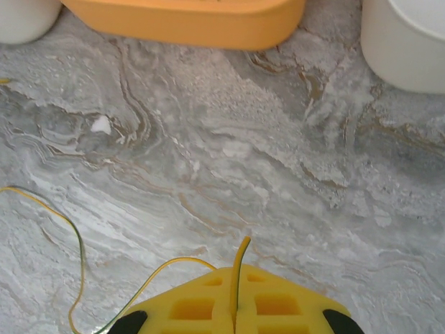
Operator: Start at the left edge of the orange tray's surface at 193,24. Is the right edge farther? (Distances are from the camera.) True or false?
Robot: false
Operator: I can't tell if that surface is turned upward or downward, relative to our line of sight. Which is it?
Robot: down
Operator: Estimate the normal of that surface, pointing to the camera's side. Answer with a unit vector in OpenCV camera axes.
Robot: [-0.19, 0.98, 0.03]
